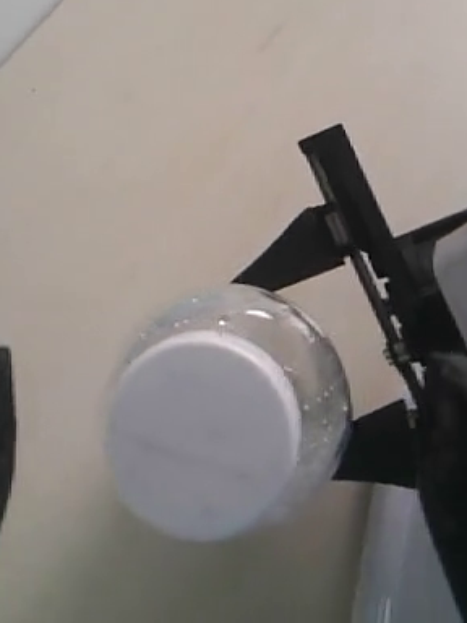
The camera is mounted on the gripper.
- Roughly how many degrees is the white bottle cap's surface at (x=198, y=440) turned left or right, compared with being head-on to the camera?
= 12 degrees left.
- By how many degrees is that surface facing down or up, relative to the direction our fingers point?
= 30 degrees up.
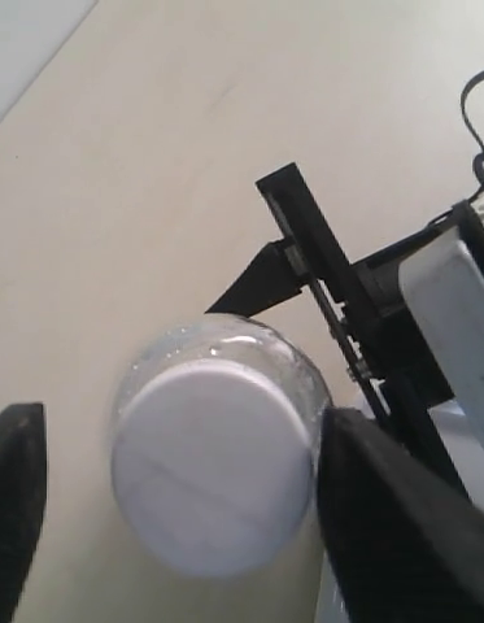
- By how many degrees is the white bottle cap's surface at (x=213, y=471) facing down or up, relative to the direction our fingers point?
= 23 degrees up.
